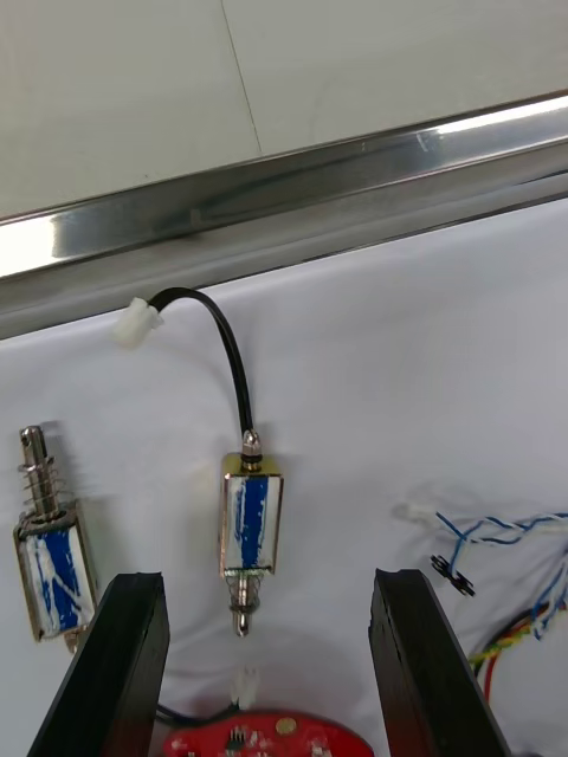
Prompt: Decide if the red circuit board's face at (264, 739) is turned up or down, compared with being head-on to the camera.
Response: down

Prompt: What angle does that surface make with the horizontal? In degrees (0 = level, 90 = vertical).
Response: 7 degrees

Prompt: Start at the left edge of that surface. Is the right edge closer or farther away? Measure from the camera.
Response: farther away

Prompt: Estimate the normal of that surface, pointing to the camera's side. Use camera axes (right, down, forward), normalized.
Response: x=0.18, y=0.25, z=-0.95

